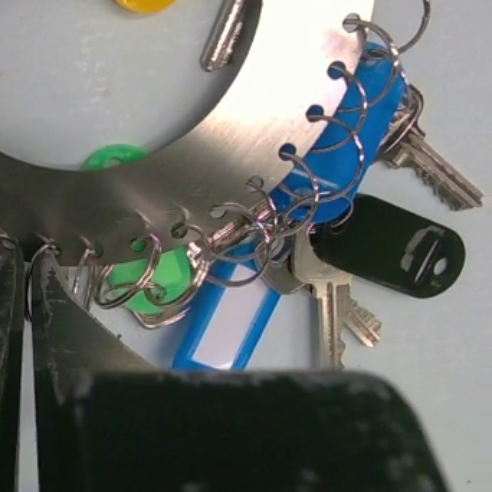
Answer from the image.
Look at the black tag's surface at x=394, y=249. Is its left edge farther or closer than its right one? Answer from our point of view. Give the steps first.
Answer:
Normal (right, down, forward): (0.35, 0.31, -0.89)
Result: closer
